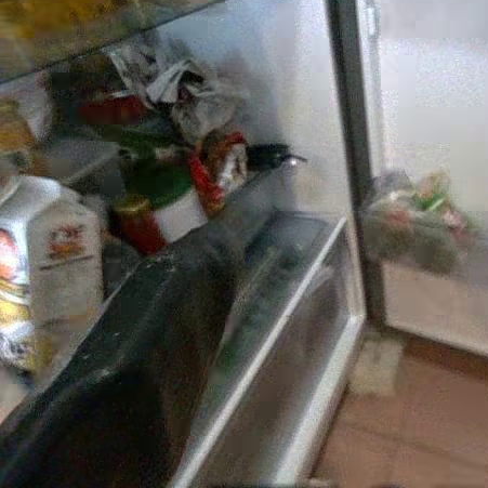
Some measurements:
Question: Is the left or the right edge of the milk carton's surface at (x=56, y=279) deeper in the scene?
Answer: The right edge

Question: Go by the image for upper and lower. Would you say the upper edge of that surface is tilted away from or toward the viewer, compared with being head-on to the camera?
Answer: Toward the viewer

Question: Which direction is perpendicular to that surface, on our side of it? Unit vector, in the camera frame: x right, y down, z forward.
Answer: [0.77, 0.18, -0.61]

